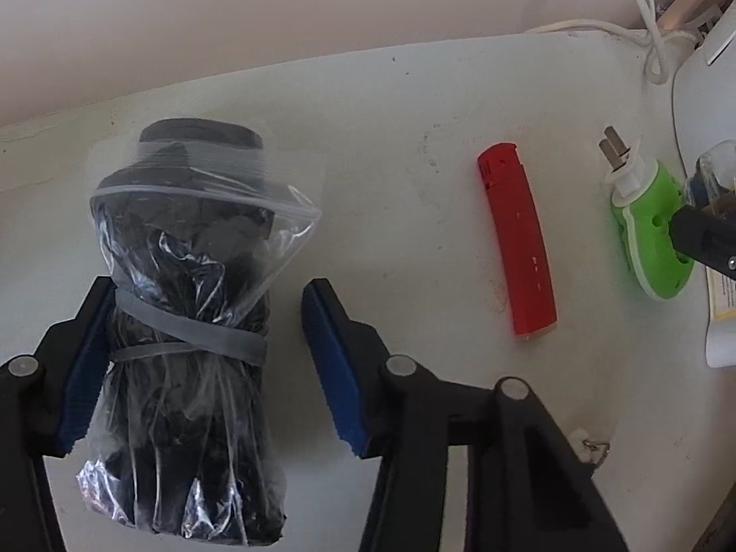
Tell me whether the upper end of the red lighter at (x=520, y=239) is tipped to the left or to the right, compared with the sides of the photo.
Left.
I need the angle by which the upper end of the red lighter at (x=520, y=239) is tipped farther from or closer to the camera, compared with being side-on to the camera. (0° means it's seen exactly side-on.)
5° farther.
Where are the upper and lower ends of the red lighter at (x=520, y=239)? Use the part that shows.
(x=495, y=144) and (x=534, y=335)
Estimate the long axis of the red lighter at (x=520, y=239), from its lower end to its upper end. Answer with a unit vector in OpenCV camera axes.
[-0.16, -0.98, 0.08]
